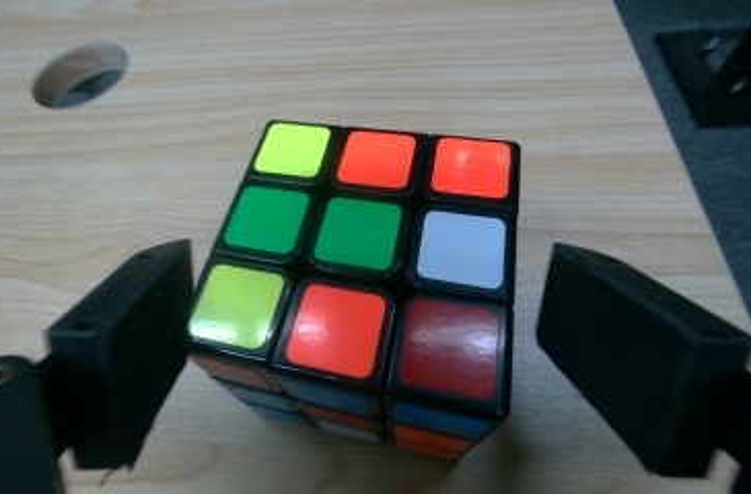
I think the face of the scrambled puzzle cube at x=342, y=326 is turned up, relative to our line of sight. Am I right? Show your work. Normal (right, down, forward): (-0.05, -0.48, -0.88)
Result: yes
